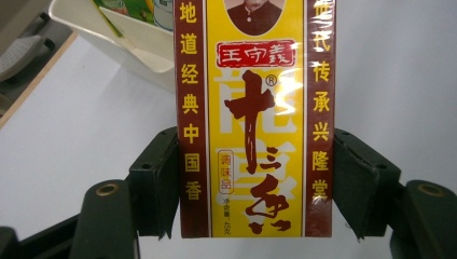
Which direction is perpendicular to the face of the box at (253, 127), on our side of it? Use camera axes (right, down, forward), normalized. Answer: x=-0.03, y=0.12, z=-0.99
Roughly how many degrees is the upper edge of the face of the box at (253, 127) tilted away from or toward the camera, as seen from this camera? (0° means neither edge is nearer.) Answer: 7 degrees toward.
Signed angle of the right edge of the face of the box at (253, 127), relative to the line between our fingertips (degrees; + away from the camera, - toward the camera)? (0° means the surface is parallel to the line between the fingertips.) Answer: -1
